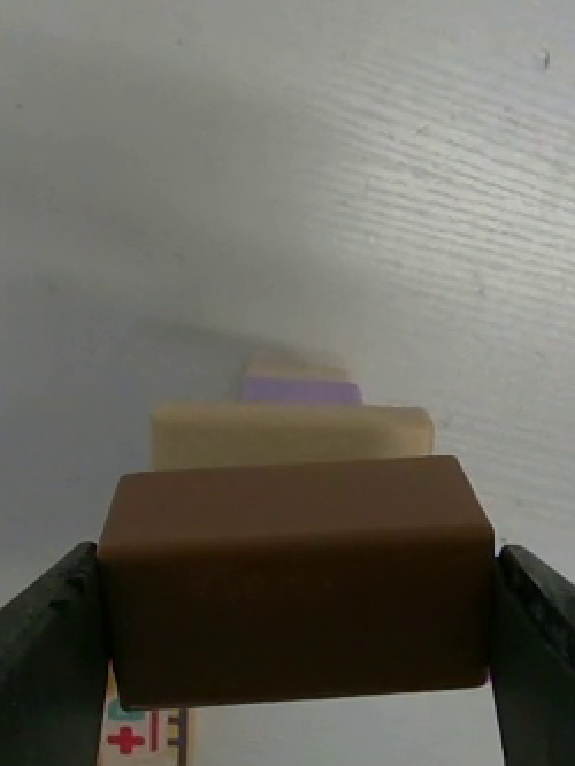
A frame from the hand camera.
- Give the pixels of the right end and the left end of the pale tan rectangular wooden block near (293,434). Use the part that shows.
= (433,430) and (152,438)
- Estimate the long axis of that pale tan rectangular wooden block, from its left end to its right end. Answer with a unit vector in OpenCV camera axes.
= x=1.00, y=-0.03, z=0.02
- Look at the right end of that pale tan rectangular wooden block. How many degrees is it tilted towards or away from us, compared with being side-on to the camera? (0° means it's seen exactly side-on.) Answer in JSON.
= {"direction": "away", "degrees": 2}
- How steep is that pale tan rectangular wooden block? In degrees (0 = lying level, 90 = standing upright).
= 2°.
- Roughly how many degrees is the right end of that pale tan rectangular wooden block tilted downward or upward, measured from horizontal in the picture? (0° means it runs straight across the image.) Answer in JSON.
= {"direction": "up", "degrees": 2}
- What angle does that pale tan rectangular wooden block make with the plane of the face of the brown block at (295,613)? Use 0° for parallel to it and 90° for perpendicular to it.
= 2°.
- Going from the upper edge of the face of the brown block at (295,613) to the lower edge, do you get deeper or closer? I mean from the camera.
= Deeper.
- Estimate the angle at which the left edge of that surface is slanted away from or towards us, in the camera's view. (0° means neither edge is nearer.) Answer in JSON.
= {"direction": "none", "degrees": 0}
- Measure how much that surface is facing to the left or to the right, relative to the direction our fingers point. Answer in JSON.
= {"direction": "right", "degrees": 1}
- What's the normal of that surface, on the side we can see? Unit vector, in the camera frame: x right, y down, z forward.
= x=0.00, y=0.30, z=-0.95
